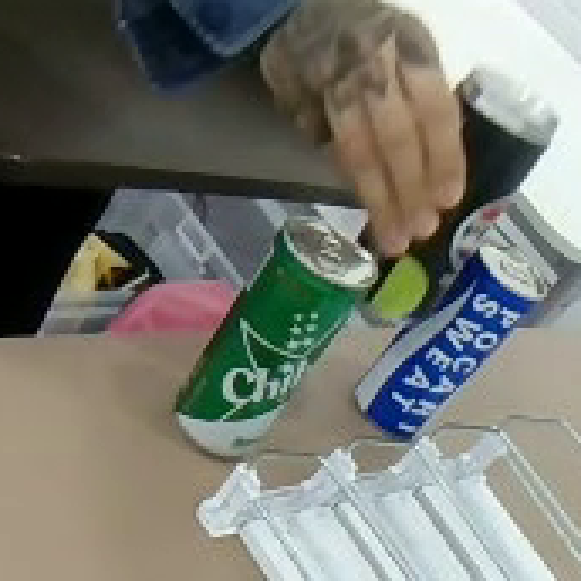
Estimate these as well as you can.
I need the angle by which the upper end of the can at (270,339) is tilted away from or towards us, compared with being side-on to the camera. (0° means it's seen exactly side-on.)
Towards by 32°.
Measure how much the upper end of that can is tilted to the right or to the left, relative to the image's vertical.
Right by 34°.
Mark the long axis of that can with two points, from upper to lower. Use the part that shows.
(343,234) and (198,445)
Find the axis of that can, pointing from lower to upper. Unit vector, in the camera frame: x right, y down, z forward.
[0.49, -0.73, -0.48]
